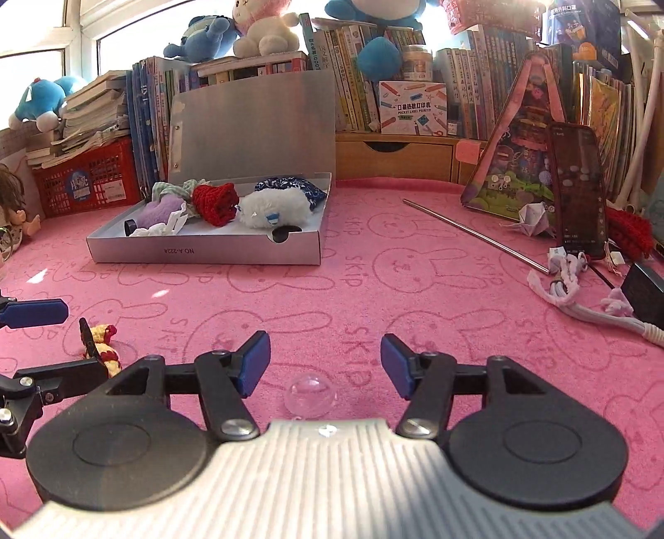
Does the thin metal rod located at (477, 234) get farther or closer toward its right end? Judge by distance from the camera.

Closer

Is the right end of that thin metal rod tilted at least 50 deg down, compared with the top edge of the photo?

No

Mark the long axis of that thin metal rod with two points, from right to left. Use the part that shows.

(549, 273) and (402, 200)

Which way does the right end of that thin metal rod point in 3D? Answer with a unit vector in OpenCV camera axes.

[0.47, 0.44, -0.77]

